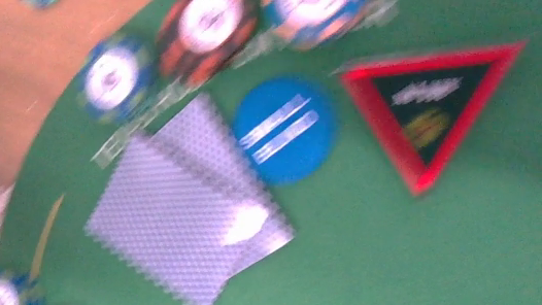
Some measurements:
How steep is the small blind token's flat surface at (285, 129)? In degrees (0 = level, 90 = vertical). 1°.
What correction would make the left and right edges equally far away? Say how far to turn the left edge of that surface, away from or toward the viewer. Turn it toward the viewer by 10°.
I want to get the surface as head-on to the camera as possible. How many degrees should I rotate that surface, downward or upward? Turn it down by 7°.
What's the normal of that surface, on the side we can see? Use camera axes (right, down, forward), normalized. x=-0.21, y=-0.08, z=-0.97
